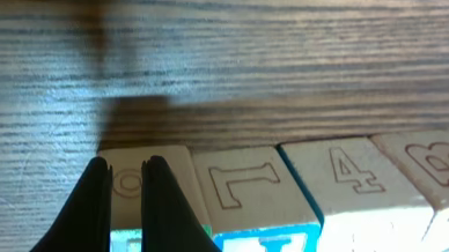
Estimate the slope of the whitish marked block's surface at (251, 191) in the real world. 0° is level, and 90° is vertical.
90°
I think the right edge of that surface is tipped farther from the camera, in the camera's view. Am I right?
yep
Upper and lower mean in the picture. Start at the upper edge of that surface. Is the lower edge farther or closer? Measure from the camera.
closer
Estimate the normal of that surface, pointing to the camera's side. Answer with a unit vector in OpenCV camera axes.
x=0.09, y=-0.78, z=-0.62
